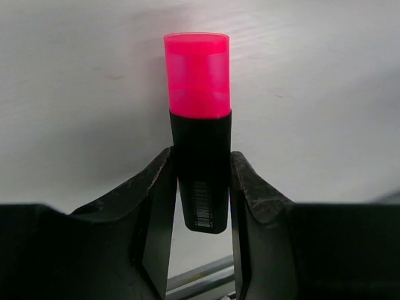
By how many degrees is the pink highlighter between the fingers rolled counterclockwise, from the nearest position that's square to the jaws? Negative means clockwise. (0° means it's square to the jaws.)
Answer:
2
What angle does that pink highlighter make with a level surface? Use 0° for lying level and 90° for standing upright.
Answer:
3 degrees
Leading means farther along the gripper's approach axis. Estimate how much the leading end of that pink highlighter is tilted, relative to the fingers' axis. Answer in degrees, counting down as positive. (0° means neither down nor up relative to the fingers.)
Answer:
-69
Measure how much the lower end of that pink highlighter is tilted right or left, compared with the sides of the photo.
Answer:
4 degrees right
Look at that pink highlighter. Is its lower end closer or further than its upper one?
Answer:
further
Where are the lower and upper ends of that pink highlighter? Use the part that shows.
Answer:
x=208, y=234 and x=195, y=32
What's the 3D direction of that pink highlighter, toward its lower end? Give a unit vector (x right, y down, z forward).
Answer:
(0.06, 0.82, 0.57)
